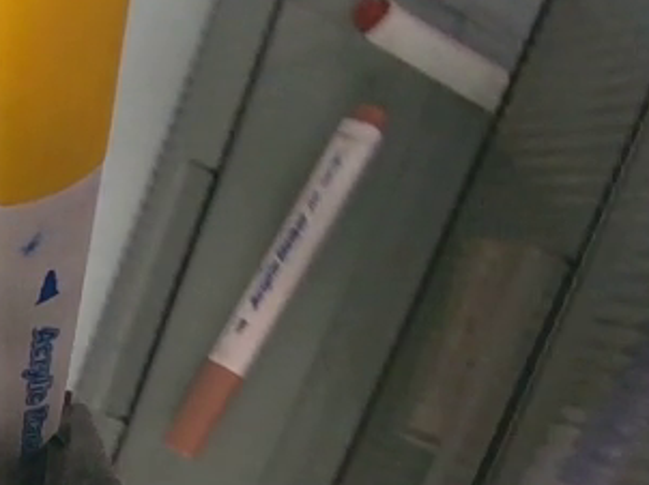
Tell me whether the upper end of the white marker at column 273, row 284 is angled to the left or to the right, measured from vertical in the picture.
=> To the right.
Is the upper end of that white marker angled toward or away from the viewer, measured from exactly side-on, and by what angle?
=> 6 degrees away from the viewer.
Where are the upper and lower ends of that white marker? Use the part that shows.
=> column 376, row 107 and column 175, row 451
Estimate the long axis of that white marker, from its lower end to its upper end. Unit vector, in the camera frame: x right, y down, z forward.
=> x=0.48, y=-0.86, z=0.17
